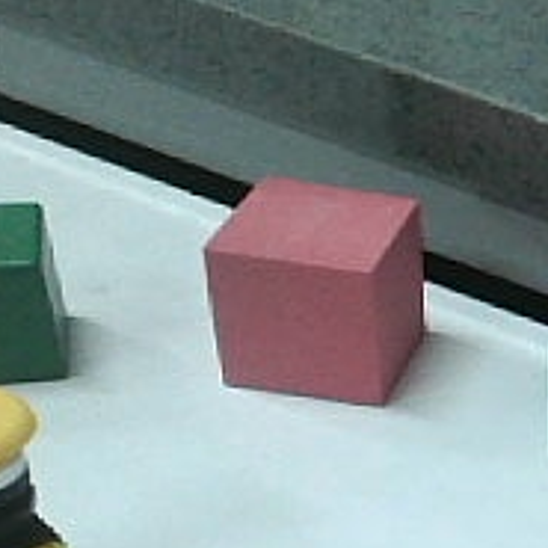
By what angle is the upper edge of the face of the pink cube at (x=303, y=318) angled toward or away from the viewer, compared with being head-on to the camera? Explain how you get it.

Normal (right, down, forward): x=-0.36, y=0.48, z=-0.80
Result: 32 deg toward

